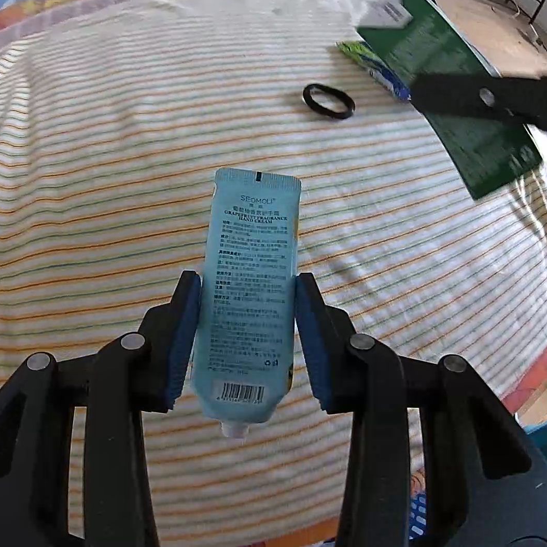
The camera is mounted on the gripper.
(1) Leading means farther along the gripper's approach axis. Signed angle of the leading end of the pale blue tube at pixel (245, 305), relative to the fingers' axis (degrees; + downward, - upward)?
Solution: -49
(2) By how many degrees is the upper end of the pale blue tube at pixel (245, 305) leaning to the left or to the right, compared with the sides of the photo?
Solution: right by 4 degrees
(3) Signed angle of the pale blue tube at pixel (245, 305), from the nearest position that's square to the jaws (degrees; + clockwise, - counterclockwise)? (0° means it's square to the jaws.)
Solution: 5
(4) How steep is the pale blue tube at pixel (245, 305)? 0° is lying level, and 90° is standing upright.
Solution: 2 degrees
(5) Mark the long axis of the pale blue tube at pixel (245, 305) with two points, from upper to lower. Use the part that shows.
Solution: (254, 170) and (236, 437)
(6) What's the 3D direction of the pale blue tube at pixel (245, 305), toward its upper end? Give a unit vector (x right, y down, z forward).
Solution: [0.04, -0.98, 0.22]
